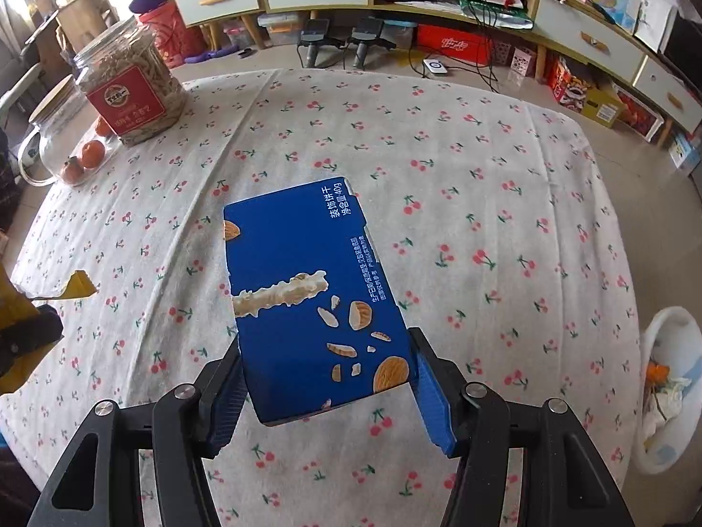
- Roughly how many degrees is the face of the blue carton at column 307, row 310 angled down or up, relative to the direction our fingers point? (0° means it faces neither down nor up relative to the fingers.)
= 38° up
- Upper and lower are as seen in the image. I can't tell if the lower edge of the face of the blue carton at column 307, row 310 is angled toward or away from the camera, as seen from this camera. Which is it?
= toward
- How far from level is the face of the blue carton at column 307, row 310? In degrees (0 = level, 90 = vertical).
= 6°
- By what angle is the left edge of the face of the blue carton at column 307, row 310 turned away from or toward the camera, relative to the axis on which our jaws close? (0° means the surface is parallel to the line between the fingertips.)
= 0°
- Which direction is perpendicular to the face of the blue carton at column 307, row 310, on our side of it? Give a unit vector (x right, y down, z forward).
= (0.06, -0.38, -0.92)
